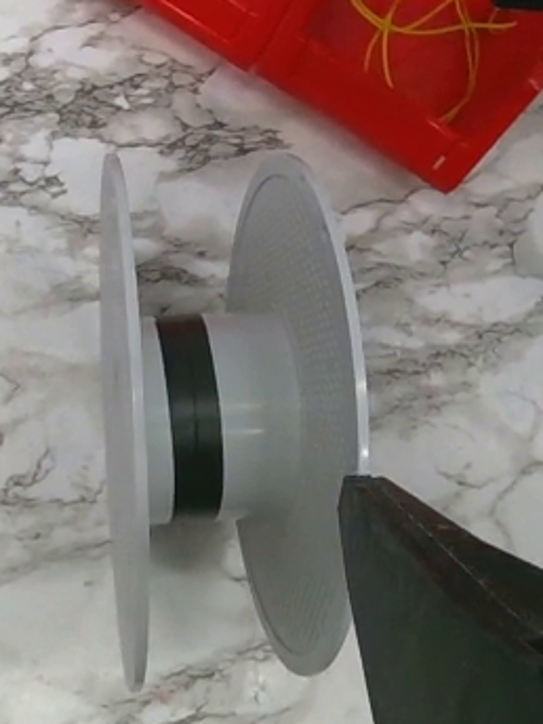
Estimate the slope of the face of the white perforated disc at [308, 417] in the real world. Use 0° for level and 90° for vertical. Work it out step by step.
Normal (right, down, forward): [-0.97, 0.03, -0.25]
Up: [0.24, -0.11, -0.96]
Result: 89°

